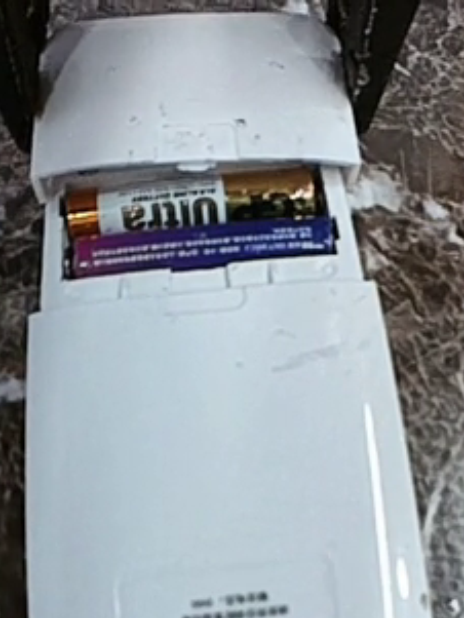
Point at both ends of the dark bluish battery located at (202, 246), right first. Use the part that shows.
(335, 235) and (69, 262)

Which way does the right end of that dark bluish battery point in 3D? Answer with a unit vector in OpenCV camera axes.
x=0.99, y=-0.10, z=0.05

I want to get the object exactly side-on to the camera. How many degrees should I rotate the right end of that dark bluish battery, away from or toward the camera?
Turn it 1 deg toward the camera

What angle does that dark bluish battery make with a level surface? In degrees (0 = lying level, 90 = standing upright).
0 deg

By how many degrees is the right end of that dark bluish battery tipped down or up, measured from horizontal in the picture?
6 deg up

